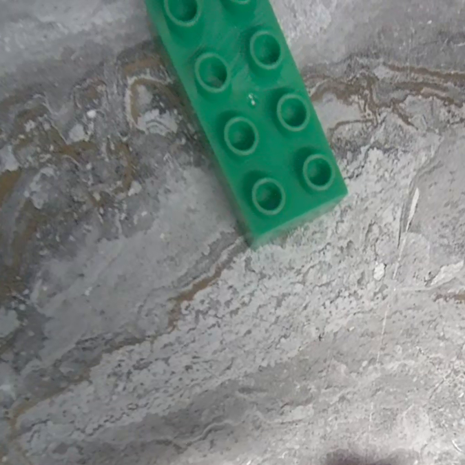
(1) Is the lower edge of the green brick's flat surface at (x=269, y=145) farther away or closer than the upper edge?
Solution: closer
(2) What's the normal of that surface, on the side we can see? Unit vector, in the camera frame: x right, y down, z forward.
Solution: [0.03, -0.24, -0.97]
